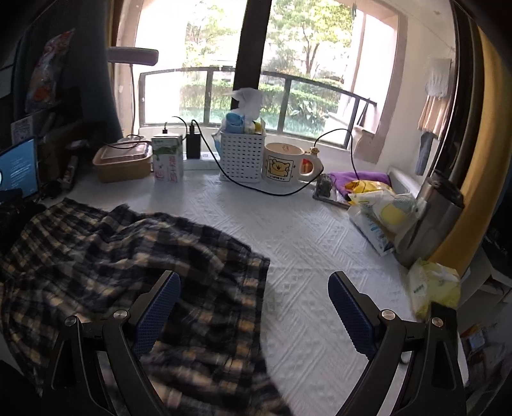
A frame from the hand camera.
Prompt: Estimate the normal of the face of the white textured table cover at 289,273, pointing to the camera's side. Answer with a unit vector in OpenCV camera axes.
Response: [0.10, -0.82, -0.57]

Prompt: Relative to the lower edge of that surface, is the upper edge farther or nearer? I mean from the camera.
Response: farther

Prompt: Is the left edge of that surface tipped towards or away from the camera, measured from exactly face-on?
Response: towards

